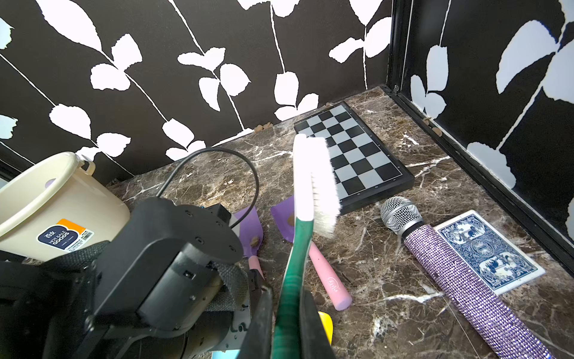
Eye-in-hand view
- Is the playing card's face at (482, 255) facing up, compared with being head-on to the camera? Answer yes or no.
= Yes
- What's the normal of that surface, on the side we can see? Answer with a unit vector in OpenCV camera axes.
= (-0.30, -0.63, -0.72)
